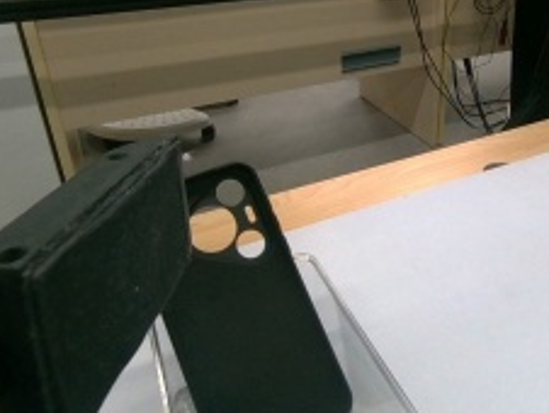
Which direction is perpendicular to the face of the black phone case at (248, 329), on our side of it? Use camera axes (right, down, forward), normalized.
[0.16, -0.25, -0.95]
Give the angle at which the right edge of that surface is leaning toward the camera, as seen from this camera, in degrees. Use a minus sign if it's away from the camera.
-7
